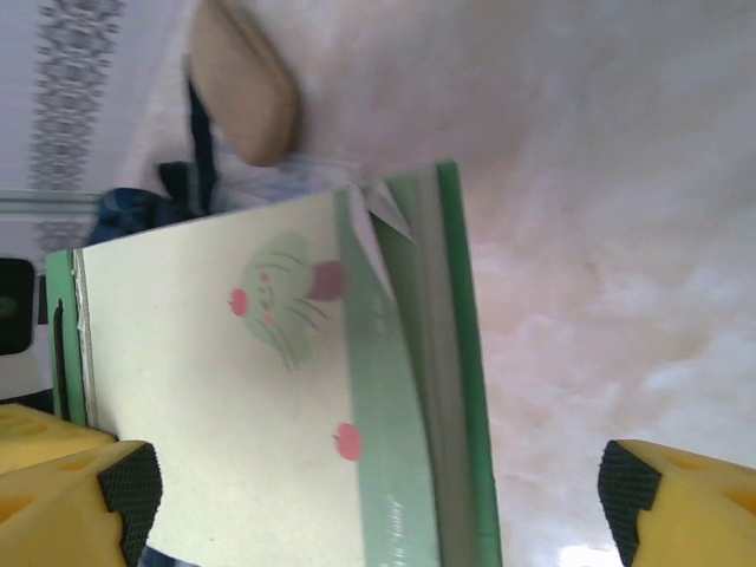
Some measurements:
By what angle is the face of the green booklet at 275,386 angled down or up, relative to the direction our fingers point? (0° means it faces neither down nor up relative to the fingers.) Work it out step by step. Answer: Normal (right, down, forward): [-0.53, 0.03, -0.85]
Fingers: [0.00, -0.42, 0.91]
Result: 23 deg up
